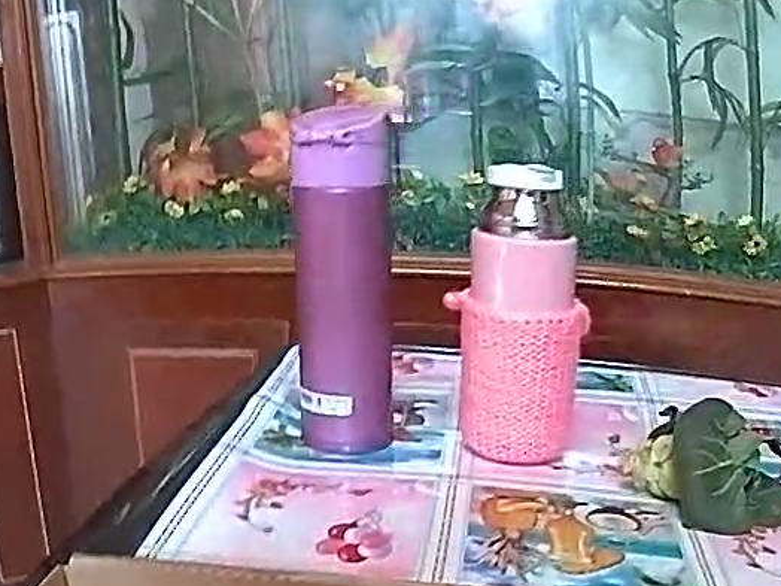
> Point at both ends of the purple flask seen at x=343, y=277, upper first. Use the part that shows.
x=334, y=99 and x=346, y=457
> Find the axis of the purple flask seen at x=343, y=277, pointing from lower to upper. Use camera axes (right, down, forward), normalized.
(0.00, -0.98, -0.18)
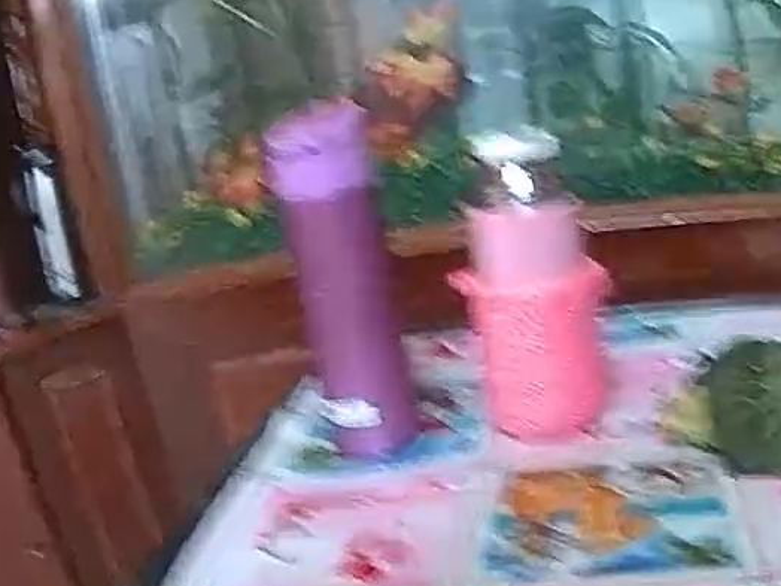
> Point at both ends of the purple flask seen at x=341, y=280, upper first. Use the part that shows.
x=301, y=105 and x=384, y=455
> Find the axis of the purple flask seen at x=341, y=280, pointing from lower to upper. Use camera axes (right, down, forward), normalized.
(-0.21, -0.95, -0.21)
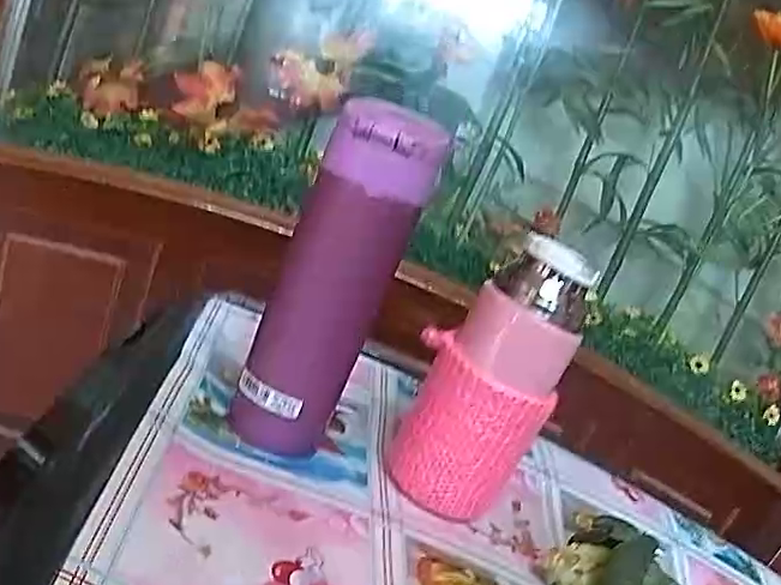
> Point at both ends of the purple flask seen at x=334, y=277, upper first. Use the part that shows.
x=401, y=107 and x=266, y=450
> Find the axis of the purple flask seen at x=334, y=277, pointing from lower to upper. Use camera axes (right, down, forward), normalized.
(0.39, -0.90, -0.19)
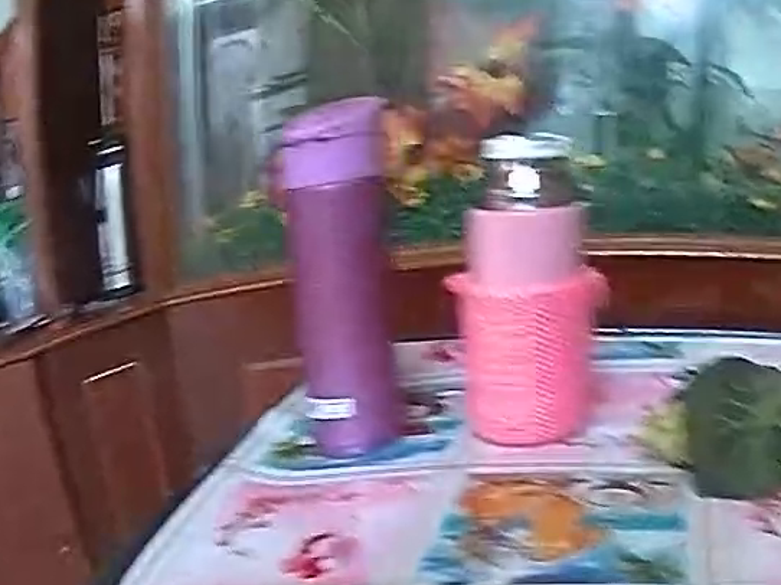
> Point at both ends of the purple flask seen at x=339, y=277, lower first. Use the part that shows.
x=356, y=454 and x=332, y=101
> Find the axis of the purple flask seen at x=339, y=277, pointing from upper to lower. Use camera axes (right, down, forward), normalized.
(0.09, 0.98, 0.19)
